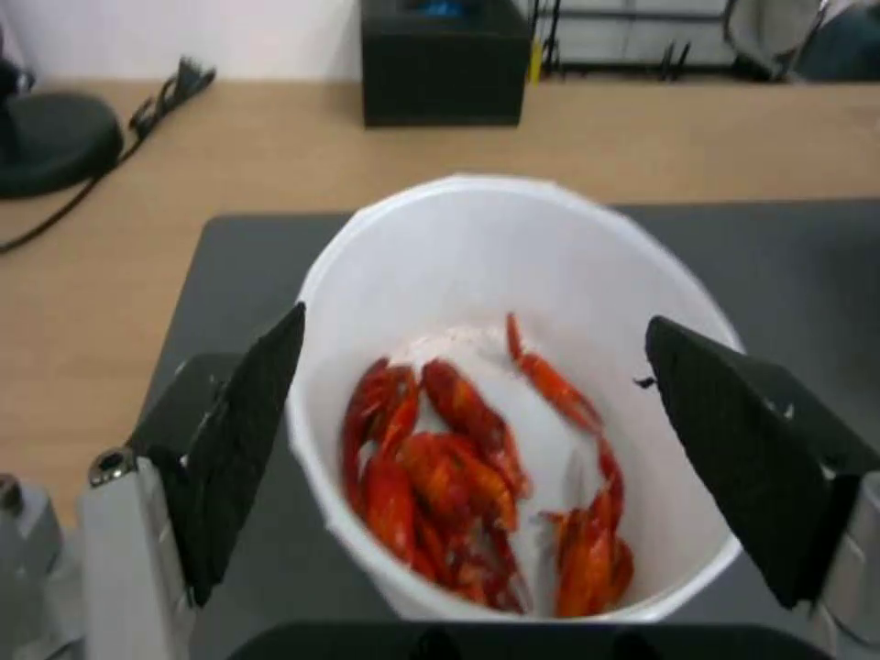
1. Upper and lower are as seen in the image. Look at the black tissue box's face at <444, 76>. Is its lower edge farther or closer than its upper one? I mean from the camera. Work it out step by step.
Normal (right, down, forward): x=0.14, y=0.71, z=-0.69
Result: farther
